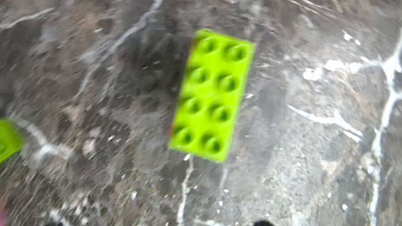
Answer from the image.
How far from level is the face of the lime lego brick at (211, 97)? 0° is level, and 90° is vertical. 2°
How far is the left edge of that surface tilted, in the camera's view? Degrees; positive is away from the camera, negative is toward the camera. -7
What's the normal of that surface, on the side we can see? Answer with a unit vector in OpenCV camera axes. [0.09, 0.05, -0.99]
